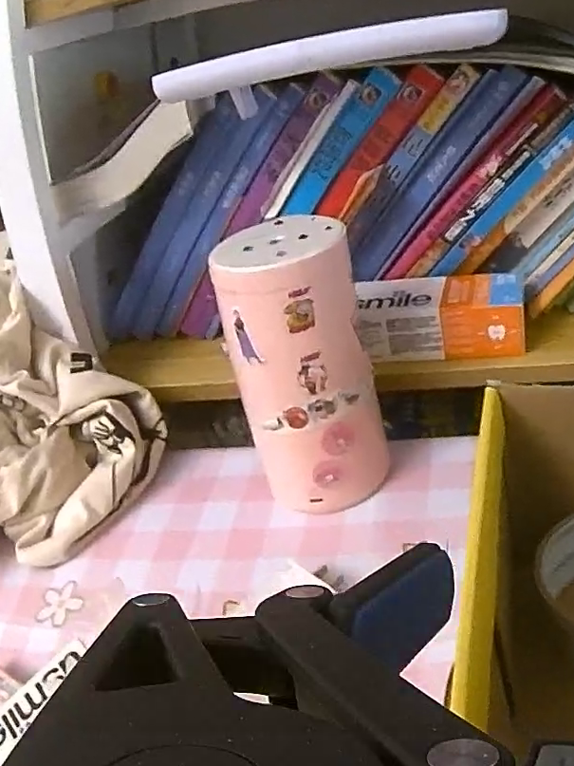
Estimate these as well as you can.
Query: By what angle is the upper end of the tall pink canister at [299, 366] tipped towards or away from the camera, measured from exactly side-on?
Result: Towards by 27 degrees.
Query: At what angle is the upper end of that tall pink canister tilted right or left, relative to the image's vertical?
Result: Left by 12 degrees.
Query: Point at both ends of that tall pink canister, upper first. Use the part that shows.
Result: [272, 220] and [335, 511]
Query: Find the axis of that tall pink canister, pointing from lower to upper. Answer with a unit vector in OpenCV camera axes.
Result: [-0.22, -0.87, -0.45]
